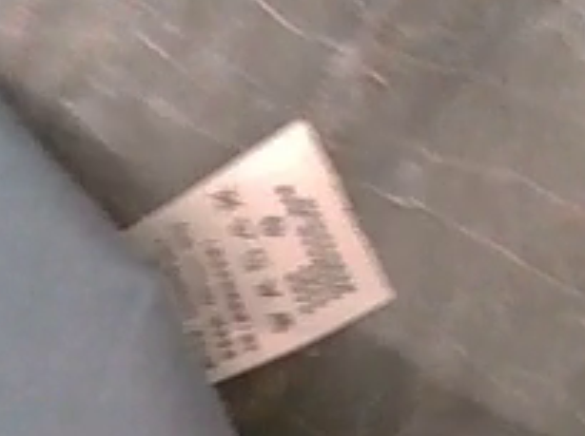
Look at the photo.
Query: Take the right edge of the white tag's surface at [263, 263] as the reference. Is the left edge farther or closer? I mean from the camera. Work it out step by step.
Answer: Normal (right, down, forward): (-0.42, -0.06, -0.90)
Result: Farther
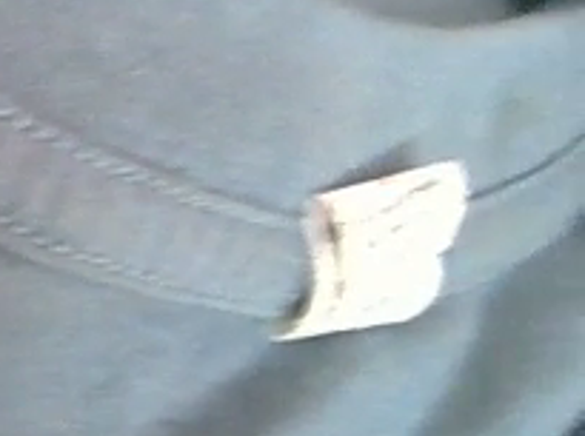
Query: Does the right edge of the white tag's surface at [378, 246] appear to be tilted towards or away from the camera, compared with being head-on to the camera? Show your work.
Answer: Normal (right, down, forward): (0.81, 0.16, -0.56)
Result: Away
